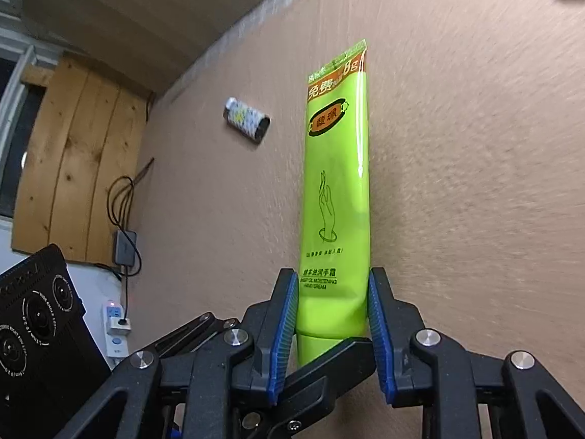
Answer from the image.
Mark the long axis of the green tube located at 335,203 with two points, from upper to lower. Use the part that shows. 339,39 and 330,367
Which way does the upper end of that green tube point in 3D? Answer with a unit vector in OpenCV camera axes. x=0.05, y=-0.99, z=0.16
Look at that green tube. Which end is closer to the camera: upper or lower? lower
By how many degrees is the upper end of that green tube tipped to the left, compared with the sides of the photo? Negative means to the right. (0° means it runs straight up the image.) -2
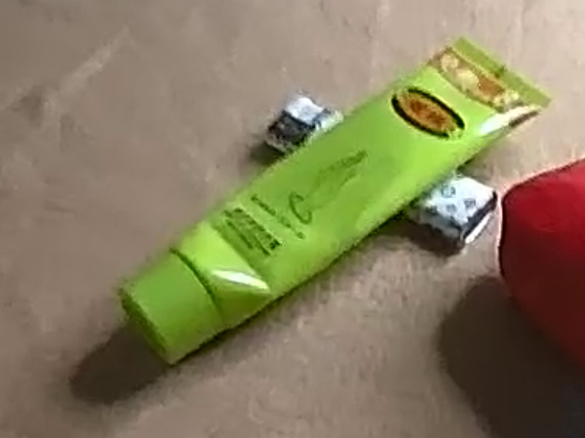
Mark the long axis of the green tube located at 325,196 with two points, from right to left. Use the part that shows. 519,55 and 137,343
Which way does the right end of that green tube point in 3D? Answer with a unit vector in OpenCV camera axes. x=0.74, y=-0.55, z=0.39
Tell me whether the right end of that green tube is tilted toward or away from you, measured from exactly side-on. away
